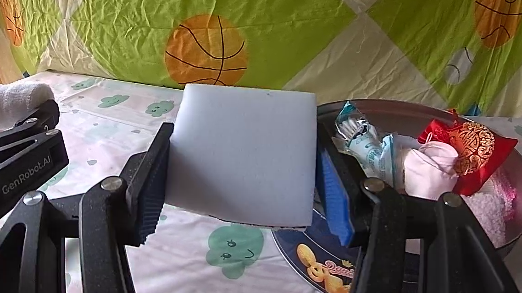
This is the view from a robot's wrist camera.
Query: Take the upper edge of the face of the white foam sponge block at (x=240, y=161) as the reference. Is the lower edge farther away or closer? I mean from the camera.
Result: closer
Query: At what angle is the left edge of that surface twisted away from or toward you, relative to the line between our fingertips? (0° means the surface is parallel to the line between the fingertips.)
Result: 6° away from me
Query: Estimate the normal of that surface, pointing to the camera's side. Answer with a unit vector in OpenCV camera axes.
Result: (-0.04, -0.29, -0.96)
